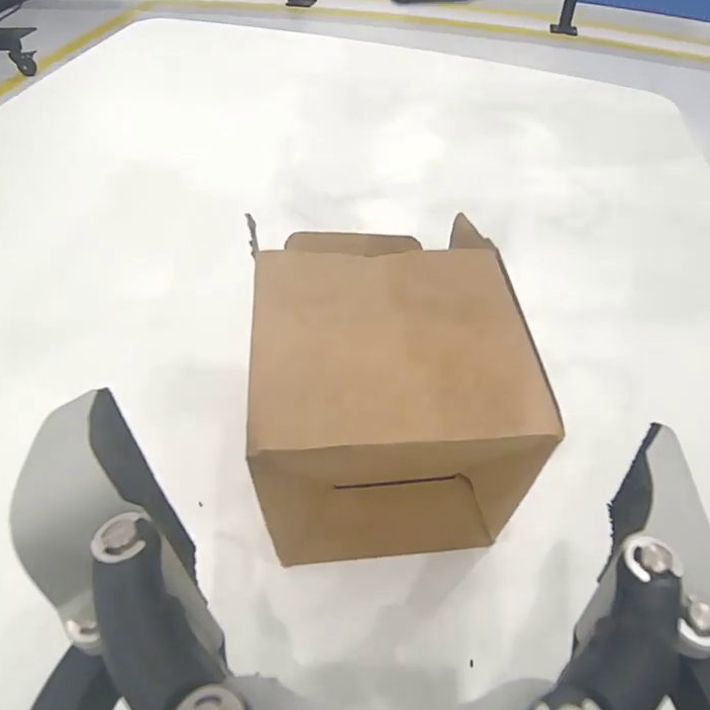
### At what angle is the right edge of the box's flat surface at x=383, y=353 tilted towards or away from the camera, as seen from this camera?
Away from the camera by 5 degrees.

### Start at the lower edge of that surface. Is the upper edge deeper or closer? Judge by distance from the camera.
Deeper.

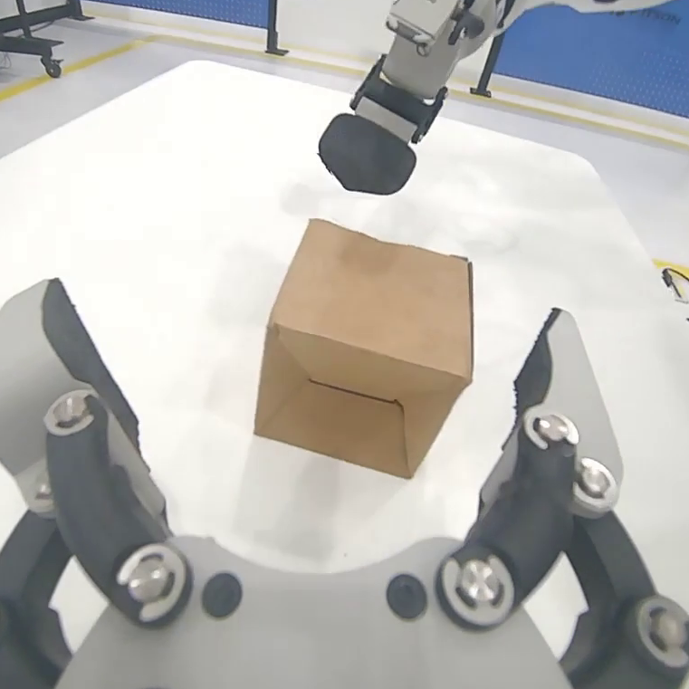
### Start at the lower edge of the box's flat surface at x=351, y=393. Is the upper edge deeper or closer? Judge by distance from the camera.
Closer.

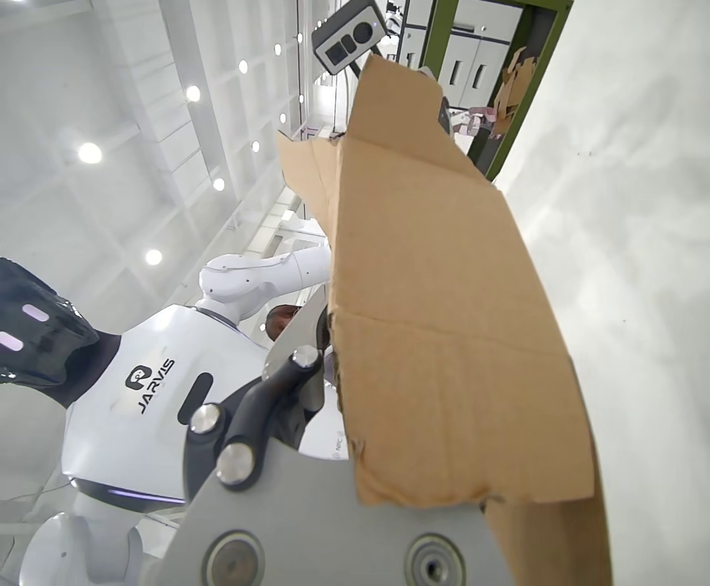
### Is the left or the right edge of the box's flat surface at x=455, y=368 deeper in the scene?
The right edge.

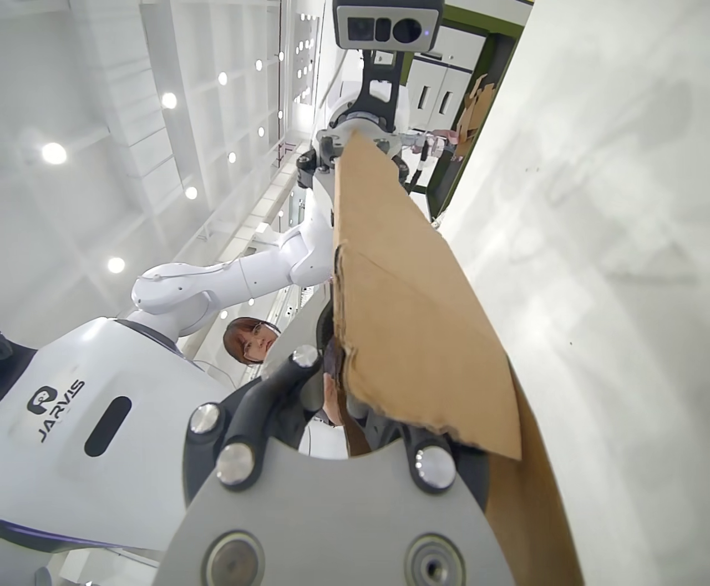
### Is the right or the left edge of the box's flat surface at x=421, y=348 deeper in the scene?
The right edge.

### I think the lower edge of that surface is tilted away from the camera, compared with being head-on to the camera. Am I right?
No.

